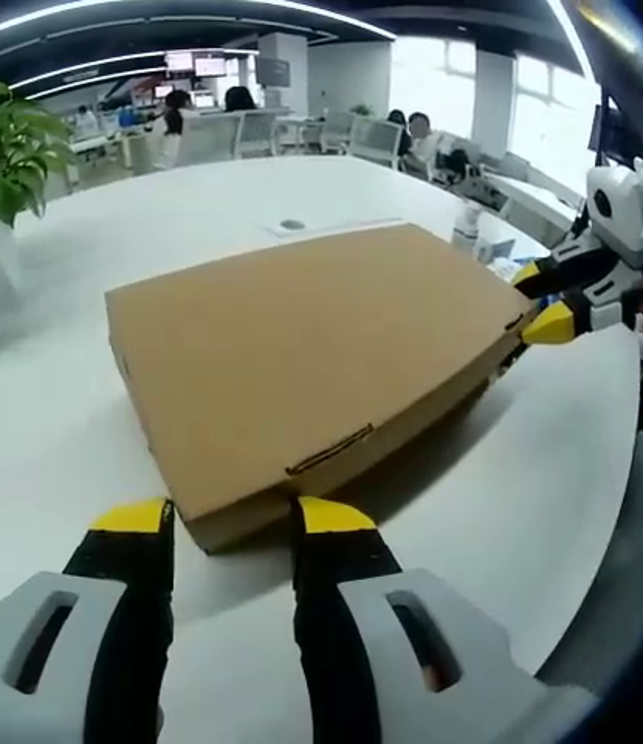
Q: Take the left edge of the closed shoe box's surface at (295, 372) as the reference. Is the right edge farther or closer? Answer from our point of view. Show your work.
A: Normal (right, down, forward): x=0.17, y=-0.67, z=-0.73
Result: farther
